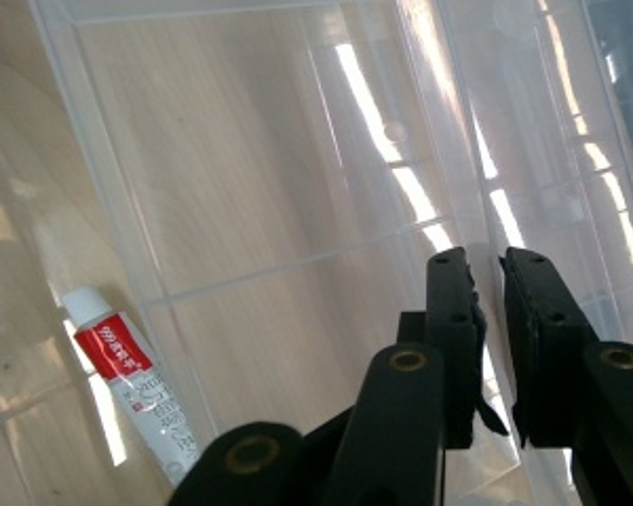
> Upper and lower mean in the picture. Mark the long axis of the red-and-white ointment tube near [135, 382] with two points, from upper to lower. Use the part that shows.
[76, 289] and [193, 472]
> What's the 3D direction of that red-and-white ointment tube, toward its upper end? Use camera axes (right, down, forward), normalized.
[-0.45, -0.89, -0.06]
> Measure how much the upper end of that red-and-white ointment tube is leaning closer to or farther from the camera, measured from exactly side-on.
Closer by 7 deg
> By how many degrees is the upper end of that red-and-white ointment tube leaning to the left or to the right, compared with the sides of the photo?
Left by 33 deg
